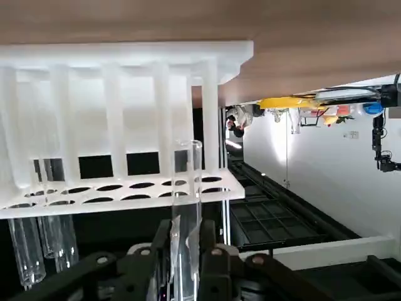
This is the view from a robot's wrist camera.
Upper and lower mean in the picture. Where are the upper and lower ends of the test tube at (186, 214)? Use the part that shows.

(188, 140) and (183, 300)

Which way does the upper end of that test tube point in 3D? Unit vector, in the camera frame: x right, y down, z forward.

(0.04, -1.00, -0.08)

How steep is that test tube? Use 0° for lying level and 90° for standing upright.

83°

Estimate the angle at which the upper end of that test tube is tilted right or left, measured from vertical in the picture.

2° right

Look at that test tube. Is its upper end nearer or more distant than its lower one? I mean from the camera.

Nearer

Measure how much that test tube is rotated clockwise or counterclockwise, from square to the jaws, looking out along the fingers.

2° clockwise

